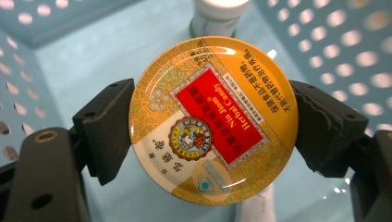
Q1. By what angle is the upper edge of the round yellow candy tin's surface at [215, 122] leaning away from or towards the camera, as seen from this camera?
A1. towards the camera by 5°

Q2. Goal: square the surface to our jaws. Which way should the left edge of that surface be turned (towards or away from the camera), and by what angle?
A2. turn it towards the camera by 1°

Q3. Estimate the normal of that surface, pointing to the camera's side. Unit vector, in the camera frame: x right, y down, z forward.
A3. [-0.02, 0.03, -1.00]

